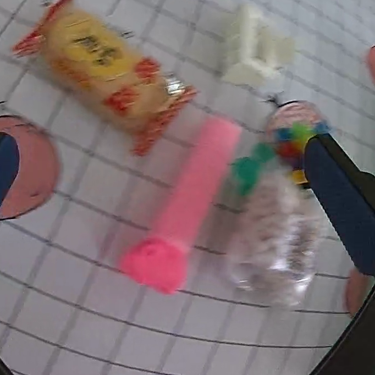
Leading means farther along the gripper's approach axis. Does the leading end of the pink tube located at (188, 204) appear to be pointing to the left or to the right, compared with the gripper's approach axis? Right.
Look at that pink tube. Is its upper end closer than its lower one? No.
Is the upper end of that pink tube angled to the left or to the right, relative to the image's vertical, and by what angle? Right by 25°.
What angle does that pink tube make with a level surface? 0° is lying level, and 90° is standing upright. 2°.
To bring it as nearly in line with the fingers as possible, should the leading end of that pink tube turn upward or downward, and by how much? Turn it down by 34°.
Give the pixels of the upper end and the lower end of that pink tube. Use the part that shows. (226, 118) and (146, 287)
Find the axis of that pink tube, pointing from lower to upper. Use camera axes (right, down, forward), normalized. x=0.39, y=-0.88, z=0.28
